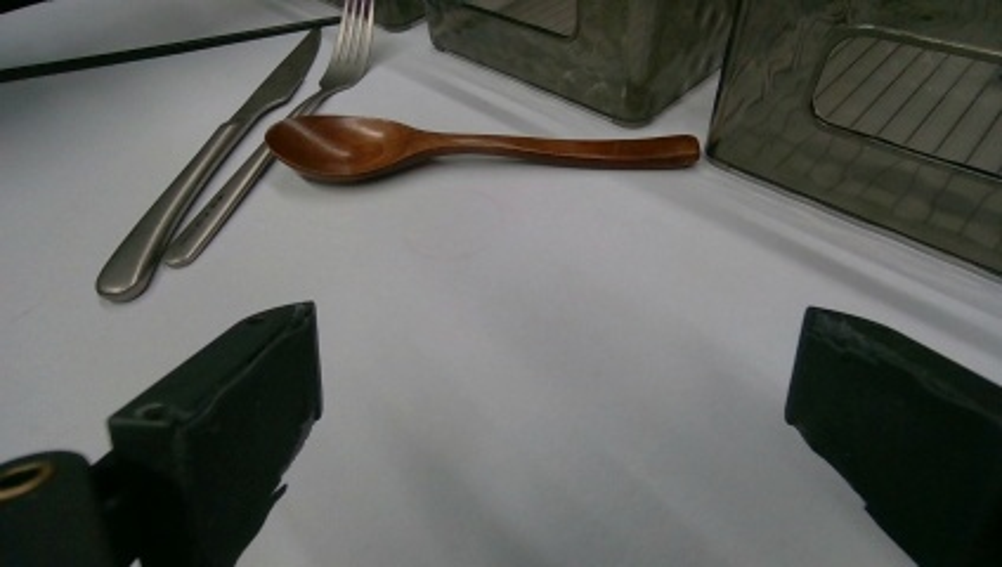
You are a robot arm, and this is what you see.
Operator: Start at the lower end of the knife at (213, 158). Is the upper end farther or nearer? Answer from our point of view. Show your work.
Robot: Ends: upper (321, 34); lower (96, 293)
Axis, lower to upper (right, down, forward): [0.16, -0.75, 0.64]
Result: Farther
